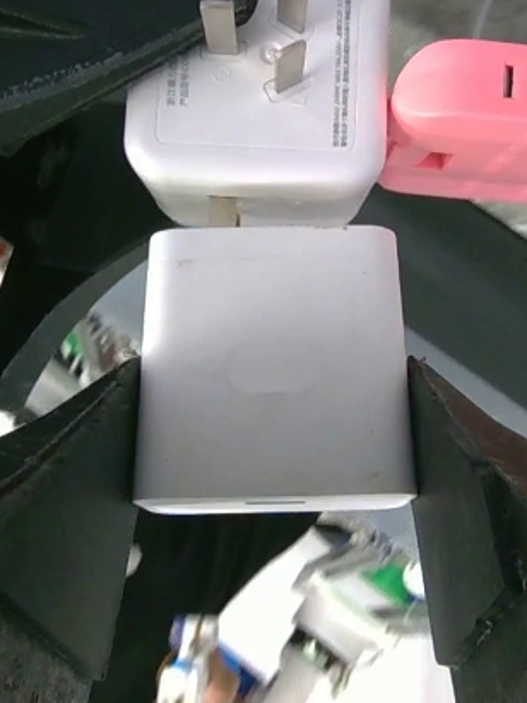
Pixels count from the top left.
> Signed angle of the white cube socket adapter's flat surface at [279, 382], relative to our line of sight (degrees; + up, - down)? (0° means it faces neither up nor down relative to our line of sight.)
12
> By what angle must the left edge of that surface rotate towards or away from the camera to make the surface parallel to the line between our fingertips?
Turn it away from the camera by 2 deg.
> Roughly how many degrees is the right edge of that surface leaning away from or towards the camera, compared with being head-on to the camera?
Towards the camera by 1 deg.
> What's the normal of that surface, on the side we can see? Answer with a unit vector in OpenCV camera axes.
[-0.04, -0.25, -0.97]
